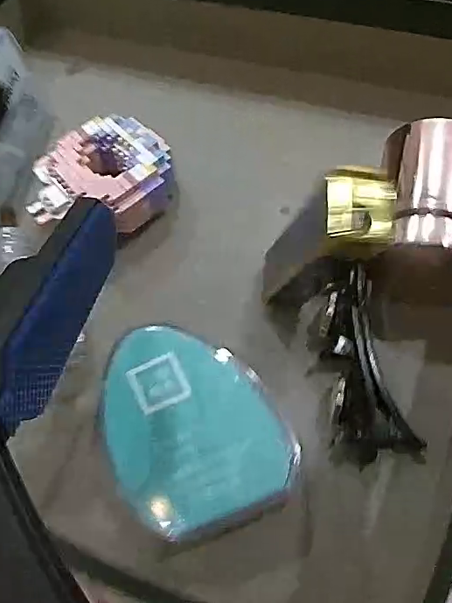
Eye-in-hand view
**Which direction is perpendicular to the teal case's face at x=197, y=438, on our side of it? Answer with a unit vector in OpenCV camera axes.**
[-0.21, -0.38, -0.90]

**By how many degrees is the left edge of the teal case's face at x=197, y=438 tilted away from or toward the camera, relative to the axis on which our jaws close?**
Away from the camera by 7 degrees.

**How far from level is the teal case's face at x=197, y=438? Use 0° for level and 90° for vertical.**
3 degrees.

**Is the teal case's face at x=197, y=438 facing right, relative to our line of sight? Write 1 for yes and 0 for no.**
0

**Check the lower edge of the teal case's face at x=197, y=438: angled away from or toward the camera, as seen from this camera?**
Toward the camera.

